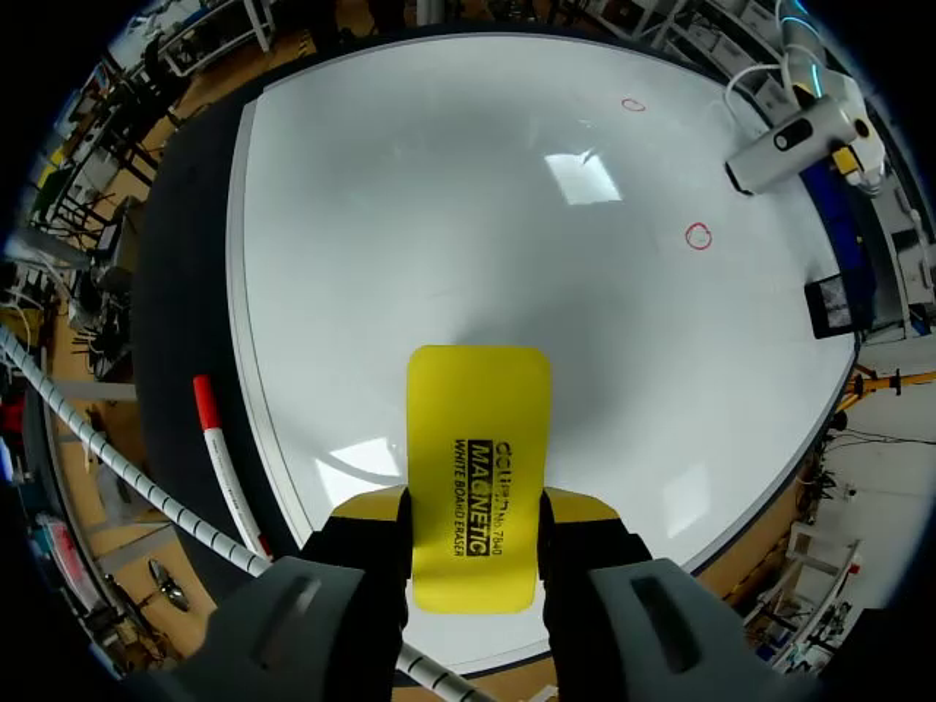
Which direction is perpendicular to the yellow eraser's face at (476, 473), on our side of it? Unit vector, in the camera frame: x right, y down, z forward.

(0.00, -0.12, -0.99)

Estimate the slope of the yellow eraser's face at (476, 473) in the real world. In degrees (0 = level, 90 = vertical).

3 degrees

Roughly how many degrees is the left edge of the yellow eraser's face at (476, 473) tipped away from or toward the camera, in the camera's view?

2 degrees toward

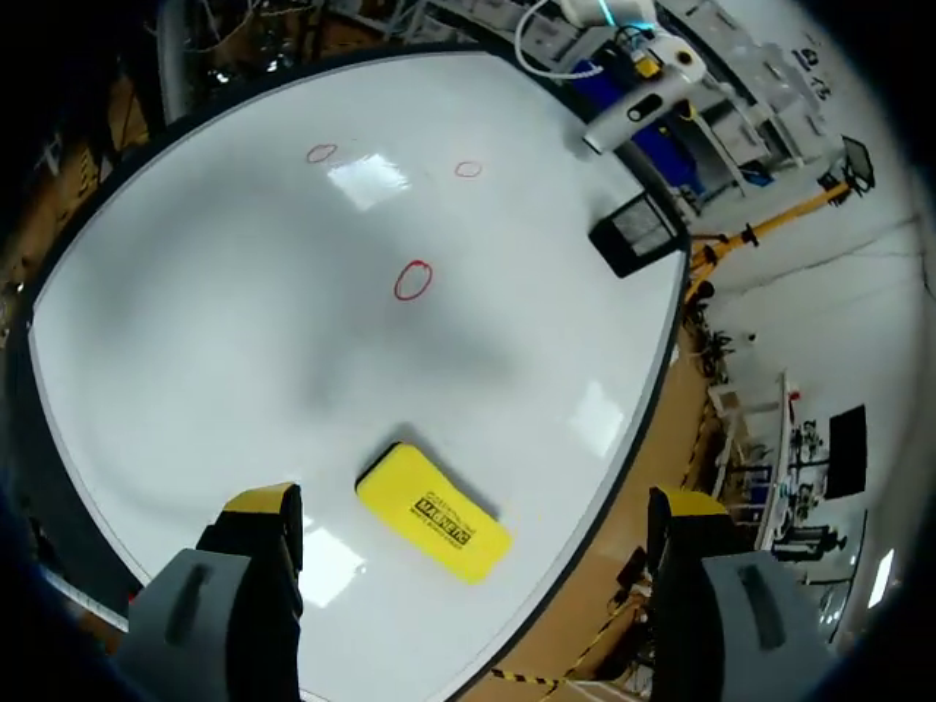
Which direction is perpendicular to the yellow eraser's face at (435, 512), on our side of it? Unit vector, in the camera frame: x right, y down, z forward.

(0.38, -0.21, -0.90)

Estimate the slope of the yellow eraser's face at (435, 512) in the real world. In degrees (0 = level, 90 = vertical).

2 degrees

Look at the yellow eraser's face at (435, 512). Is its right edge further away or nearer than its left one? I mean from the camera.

further away

